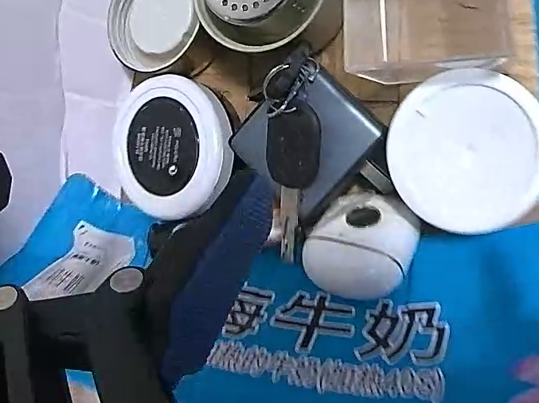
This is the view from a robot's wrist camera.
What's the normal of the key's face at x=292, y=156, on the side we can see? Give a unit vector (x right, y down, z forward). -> [-0.40, 0.16, -0.90]
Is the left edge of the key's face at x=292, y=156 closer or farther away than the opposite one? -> farther away
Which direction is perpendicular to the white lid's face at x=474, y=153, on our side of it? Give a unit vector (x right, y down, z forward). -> [-0.43, 0.09, -0.90]
